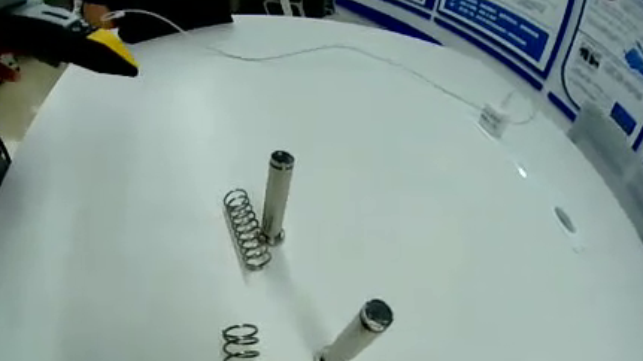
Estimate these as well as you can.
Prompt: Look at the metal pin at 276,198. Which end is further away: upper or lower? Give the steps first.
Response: Ends: upper 282,151; lower 270,245
Axis, lower to upper (right, down, forward): (0.20, -0.75, -0.63)
Result: The lower end.

